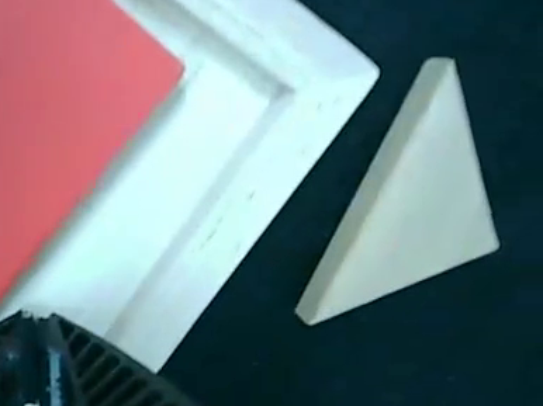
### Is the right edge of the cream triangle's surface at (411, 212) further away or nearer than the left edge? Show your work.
Normal (right, down, forward): (0.30, 0.23, -0.93)
Result: further away

